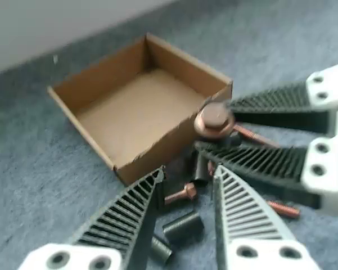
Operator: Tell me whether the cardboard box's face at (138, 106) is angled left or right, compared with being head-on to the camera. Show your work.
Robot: Normal (right, down, forward): [-0.16, -0.56, -0.81]
Result: left
